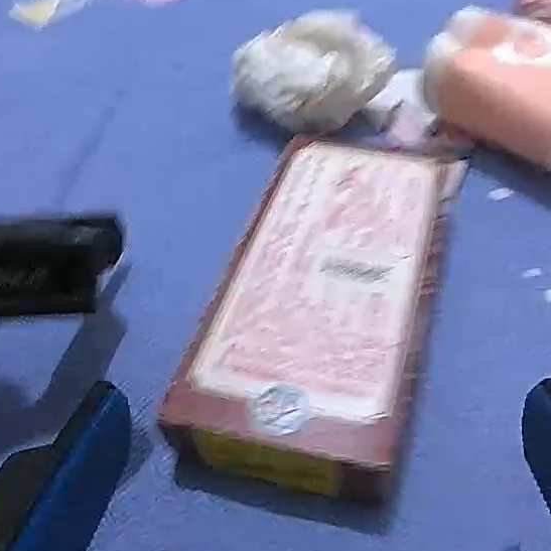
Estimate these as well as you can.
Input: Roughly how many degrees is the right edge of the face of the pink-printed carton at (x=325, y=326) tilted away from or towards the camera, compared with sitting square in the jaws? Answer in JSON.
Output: {"direction": "towards", "degrees": 3}
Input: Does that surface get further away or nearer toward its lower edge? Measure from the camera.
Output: nearer
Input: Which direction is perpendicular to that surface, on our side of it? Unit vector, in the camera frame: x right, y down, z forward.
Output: x=-0.11, y=-0.67, z=-0.73
